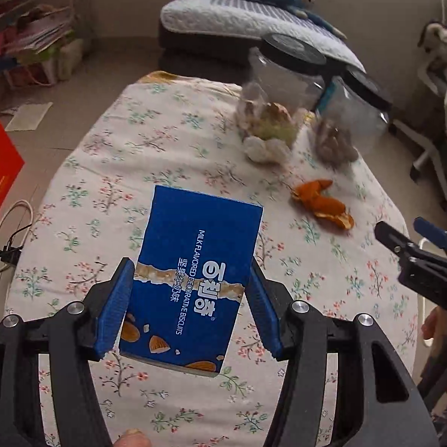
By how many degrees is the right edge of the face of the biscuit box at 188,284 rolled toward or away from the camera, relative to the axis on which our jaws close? 4° toward
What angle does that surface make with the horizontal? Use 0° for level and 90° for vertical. 19°
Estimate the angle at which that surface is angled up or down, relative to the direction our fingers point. 27° up
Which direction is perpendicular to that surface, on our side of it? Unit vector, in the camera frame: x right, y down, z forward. [0.09, -0.12, -0.99]
